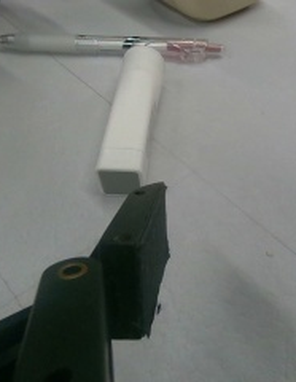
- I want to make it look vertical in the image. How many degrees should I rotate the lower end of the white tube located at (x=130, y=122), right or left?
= turn it right by 13°
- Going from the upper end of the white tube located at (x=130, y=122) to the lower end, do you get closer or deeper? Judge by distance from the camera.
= closer
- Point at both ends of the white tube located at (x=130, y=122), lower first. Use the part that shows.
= (x=113, y=195) and (x=147, y=47)
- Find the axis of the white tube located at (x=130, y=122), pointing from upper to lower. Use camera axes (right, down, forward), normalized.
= x=-0.13, y=0.81, z=-0.57
